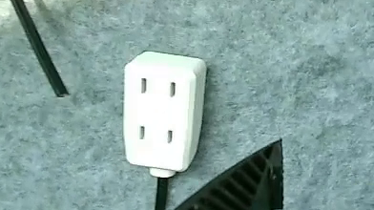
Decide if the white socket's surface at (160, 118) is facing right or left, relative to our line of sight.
Left

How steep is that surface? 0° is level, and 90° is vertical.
2°

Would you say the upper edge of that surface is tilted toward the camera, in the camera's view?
Yes

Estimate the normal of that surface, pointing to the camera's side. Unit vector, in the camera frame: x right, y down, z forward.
[-0.28, 0.31, -0.91]

